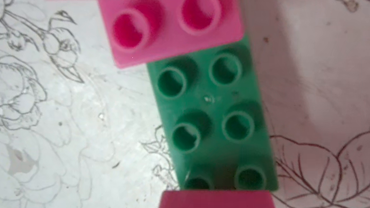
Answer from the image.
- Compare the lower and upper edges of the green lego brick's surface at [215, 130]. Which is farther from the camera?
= lower
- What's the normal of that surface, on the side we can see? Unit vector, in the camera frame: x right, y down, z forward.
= [-0.18, 0.27, -0.95]
